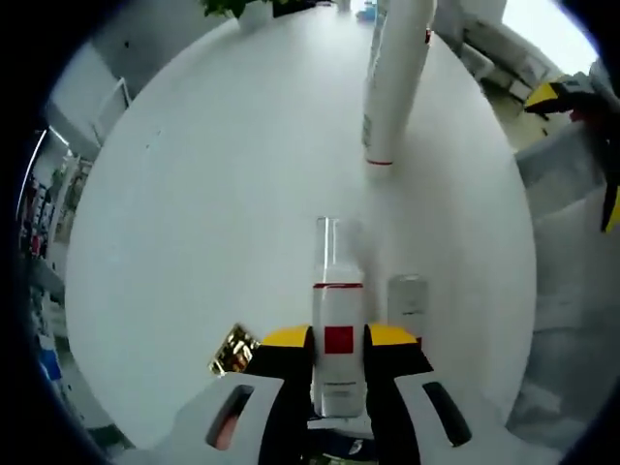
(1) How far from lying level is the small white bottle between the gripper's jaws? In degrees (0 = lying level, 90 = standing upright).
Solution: 12 degrees
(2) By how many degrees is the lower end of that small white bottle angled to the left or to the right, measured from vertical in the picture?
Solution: 3 degrees right
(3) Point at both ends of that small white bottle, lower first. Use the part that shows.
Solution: (343, 417) and (334, 217)
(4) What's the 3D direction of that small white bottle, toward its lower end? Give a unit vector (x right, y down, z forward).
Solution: [-0.01, 0.88, -0.48]
